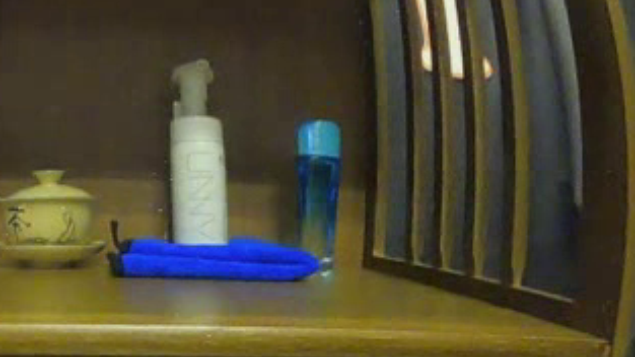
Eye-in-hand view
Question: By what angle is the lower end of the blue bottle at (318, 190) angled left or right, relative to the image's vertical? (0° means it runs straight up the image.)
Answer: 2 degrees left.

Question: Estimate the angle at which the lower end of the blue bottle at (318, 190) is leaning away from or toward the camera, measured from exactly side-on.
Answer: 8 degrees away from the camera.

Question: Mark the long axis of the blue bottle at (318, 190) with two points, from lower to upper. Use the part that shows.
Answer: (314, 261) and (319, 119)

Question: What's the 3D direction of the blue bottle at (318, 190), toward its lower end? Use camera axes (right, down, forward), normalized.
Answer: [-0.05, 0.99, 0.11]

